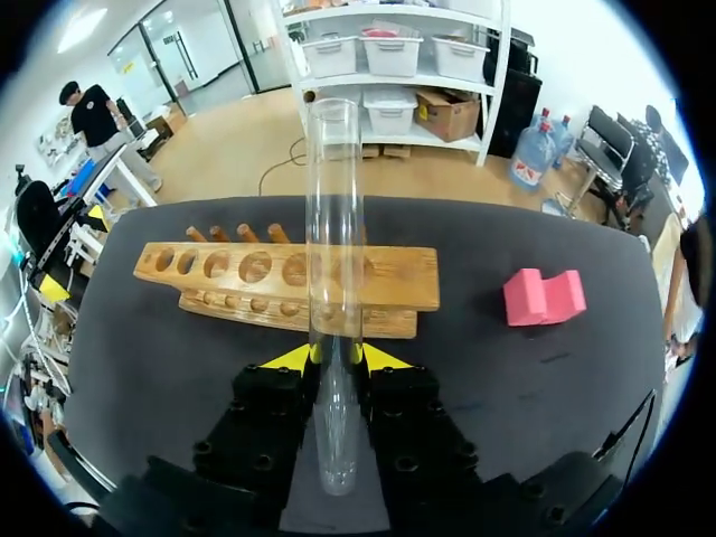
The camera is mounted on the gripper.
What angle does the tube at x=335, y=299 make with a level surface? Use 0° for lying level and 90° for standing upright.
25 degrees
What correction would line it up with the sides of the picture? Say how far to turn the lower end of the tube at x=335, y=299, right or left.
Turn it 1 degree left
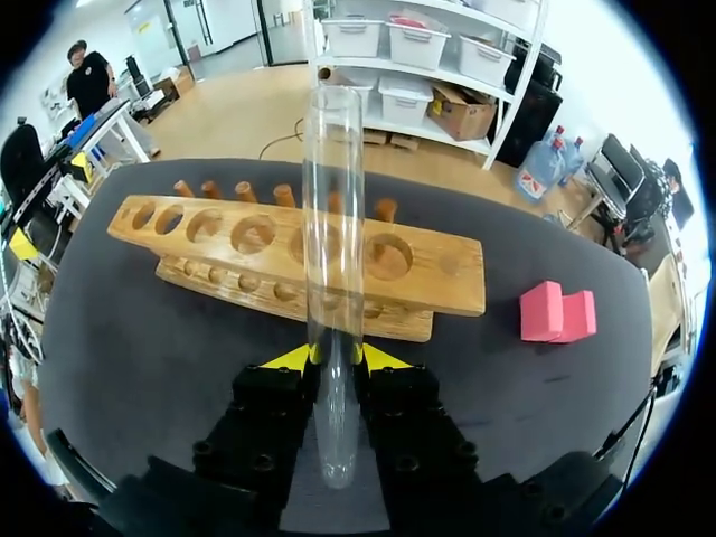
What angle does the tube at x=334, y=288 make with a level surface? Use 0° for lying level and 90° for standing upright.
30 degrees
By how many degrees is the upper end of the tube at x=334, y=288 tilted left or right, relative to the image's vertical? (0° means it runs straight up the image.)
1 degree left
